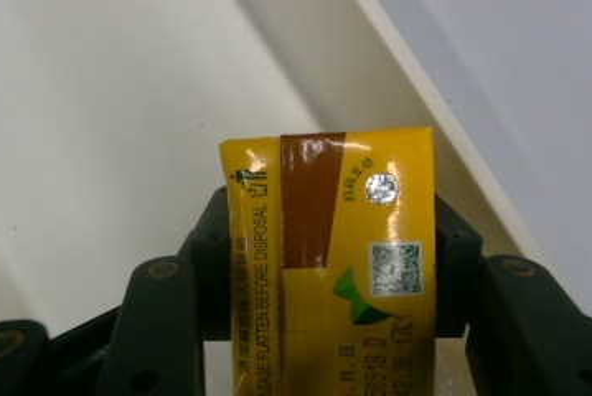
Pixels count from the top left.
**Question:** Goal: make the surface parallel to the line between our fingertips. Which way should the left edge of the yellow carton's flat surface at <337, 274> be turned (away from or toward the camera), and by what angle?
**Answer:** Turn it toward the camera by 2 degrees.

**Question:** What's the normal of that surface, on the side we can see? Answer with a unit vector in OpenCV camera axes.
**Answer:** [-0.04, 0.05, -1.00]

